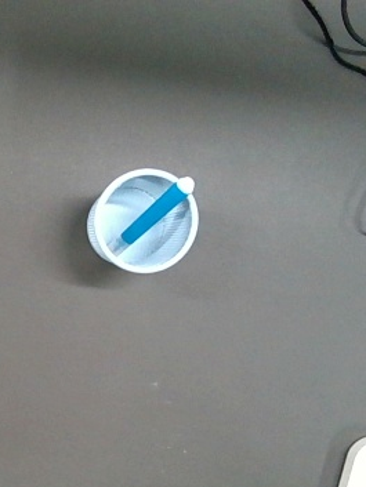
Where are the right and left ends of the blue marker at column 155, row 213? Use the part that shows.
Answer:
column 192, row 179 and column 120, row 245
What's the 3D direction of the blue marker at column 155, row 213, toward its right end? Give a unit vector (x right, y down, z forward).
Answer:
(0.57, -0.44, -0.70)
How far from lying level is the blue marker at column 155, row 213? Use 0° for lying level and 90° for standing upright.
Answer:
56 degrees.
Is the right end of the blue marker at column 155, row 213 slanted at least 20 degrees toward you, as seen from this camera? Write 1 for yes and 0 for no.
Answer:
1
